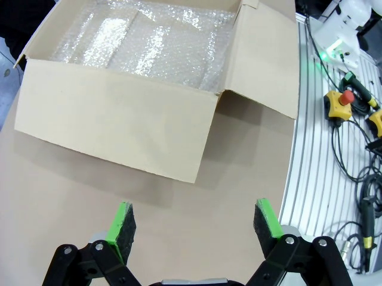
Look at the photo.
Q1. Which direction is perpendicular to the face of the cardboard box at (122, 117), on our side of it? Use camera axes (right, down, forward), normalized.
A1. [0.00, 0.06, -1.00]

